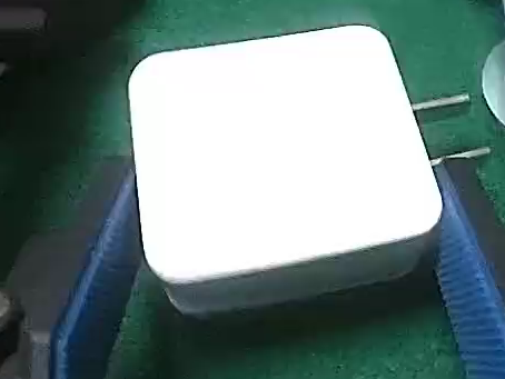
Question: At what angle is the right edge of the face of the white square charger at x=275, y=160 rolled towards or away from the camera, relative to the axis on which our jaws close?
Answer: Towards the camera by 1 deg

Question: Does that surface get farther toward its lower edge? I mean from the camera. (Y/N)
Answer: N

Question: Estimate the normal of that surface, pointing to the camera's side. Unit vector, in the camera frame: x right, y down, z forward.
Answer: (-0.04, -0.44, -0.90)

